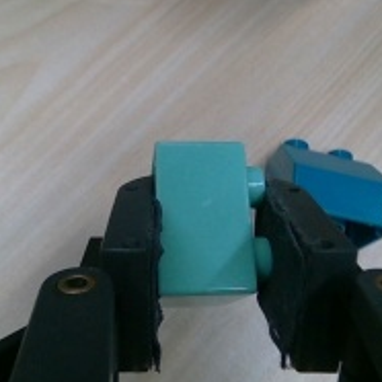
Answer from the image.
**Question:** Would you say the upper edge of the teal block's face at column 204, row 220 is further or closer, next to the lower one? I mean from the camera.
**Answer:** further

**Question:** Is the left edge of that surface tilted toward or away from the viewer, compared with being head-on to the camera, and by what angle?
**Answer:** toward by 4°

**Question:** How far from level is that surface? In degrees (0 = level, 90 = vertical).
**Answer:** 7°

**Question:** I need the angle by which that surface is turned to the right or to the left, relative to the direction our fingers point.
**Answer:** left by 1°

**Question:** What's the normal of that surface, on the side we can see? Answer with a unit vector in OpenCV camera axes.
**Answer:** x=0.03, y=-0.35, z=-0.94

